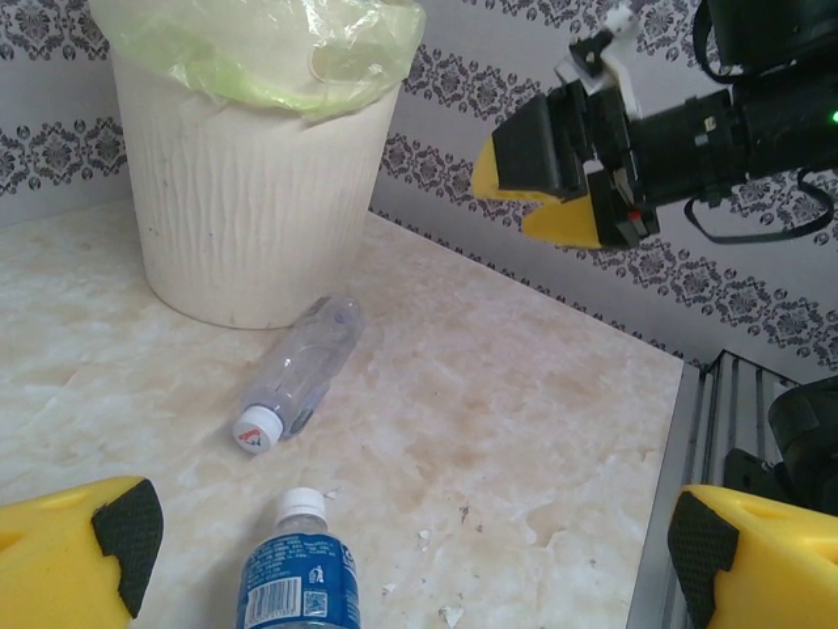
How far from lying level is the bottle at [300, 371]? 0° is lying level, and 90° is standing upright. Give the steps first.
Ends: upper [347, 295]; lower [250, 452]
Axis, lower to upper (right, down, forward): x=0.20, y=-0.52, z=0.83
Up: x=0.23, y=-0.81, z=-0.55
Result: 1 degree
